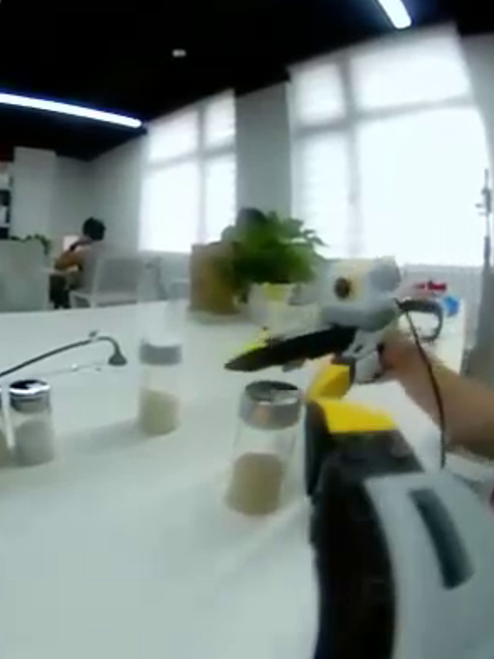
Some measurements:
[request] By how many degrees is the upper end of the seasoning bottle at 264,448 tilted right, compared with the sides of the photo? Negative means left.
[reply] 11
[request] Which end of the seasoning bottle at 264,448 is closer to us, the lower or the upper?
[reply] The upper end
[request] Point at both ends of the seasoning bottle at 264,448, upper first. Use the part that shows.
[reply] 275,381 and 249,513
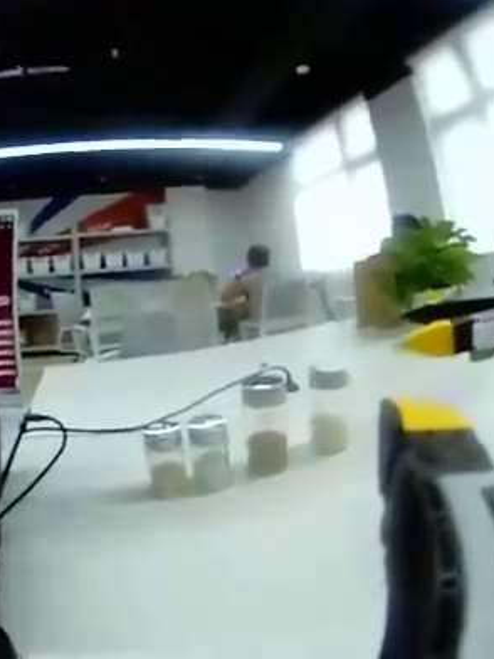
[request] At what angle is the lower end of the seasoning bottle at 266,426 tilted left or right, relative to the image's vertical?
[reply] 4 degrees right
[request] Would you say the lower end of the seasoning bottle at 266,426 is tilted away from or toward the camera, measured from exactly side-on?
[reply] Away from the camera
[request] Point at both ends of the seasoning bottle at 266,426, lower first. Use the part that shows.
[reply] 269,476 and 262,375
